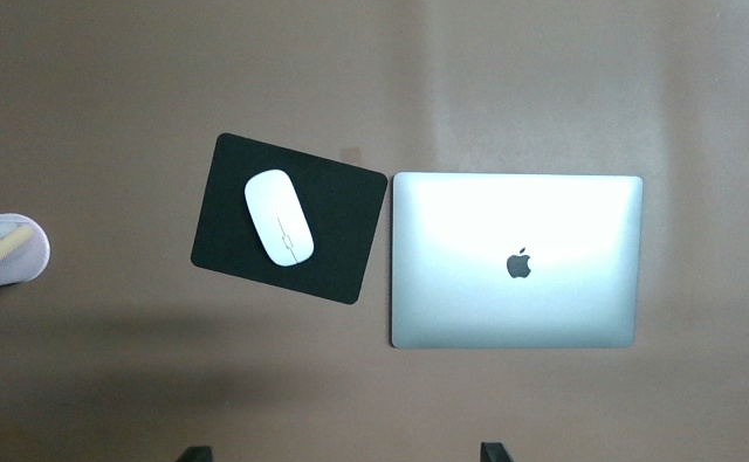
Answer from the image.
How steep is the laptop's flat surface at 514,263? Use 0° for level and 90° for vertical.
0 deg
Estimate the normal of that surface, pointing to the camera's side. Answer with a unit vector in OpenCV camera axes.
x=0.03, y=-0.02, z=-1.00
